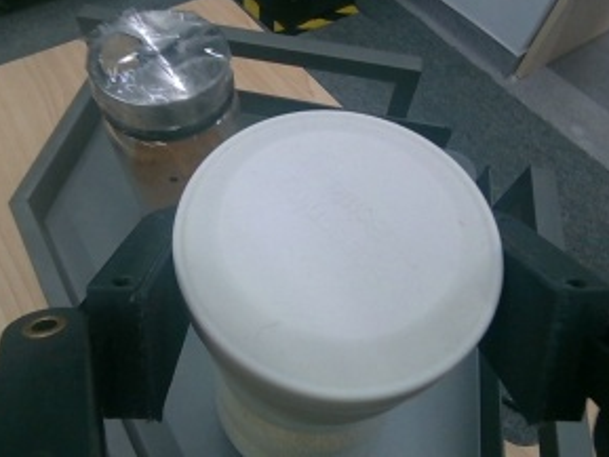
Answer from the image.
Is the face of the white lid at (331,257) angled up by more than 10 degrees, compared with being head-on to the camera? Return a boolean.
true
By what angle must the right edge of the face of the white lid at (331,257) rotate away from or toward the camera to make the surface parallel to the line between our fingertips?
turn it 1 degree toward the camera
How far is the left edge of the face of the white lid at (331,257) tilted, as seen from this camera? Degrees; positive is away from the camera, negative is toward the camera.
-7
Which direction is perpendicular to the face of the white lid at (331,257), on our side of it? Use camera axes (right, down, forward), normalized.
(0.06, -0.51, -0.86)
